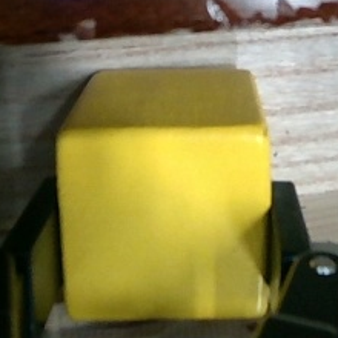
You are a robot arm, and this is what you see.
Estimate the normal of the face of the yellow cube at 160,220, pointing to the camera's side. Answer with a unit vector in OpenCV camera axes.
(-0.06, 0.33, -0.94)
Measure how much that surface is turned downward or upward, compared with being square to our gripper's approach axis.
3 degrees up
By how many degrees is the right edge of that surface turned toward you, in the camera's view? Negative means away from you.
4
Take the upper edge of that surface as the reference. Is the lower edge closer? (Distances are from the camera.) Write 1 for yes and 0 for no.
0
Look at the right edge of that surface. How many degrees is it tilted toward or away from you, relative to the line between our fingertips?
0 degrees
